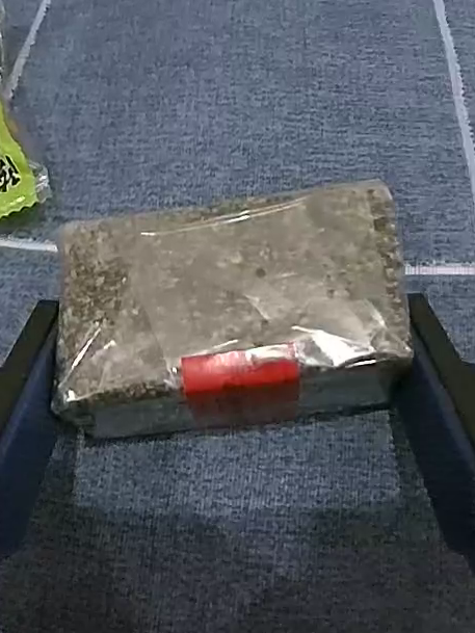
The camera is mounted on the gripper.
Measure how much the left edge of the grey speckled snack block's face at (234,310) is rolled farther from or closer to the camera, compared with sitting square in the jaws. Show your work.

Normal (right, down, forward): (-0.05, -0.37, -0.93)
Line between the fingertips: (1.00, 0.00, 0.02)
Result: farther by 4°

